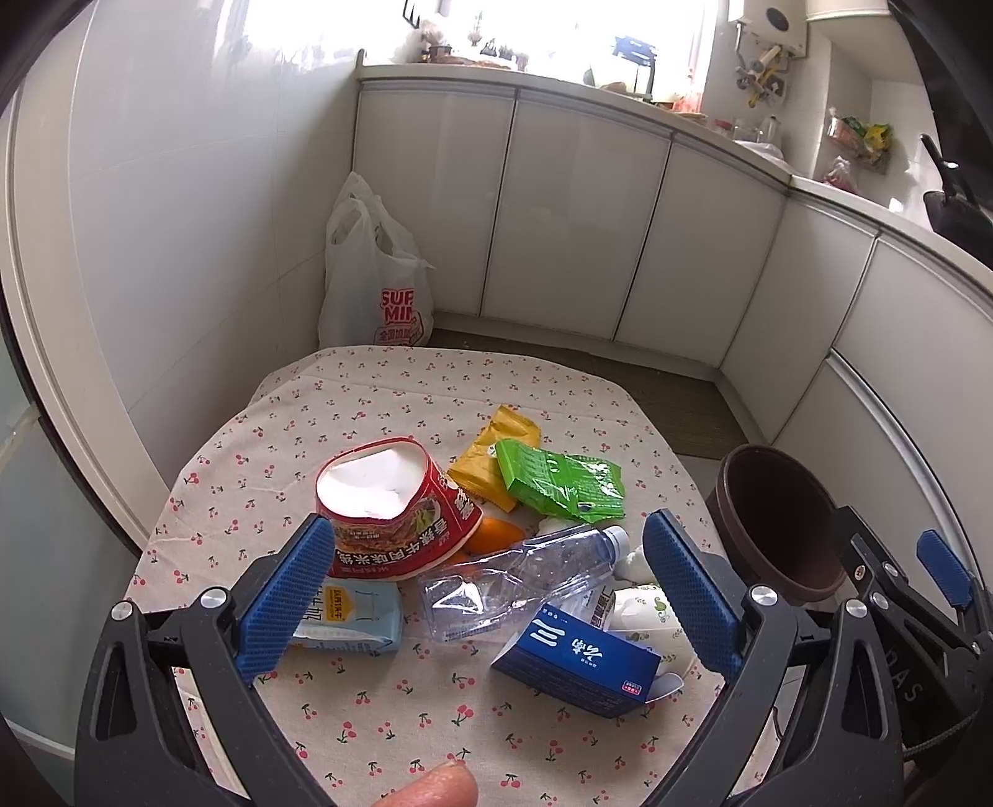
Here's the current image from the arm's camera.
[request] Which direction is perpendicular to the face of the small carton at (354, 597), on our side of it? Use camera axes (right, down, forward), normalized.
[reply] [0.08, -0.55, -0.83]
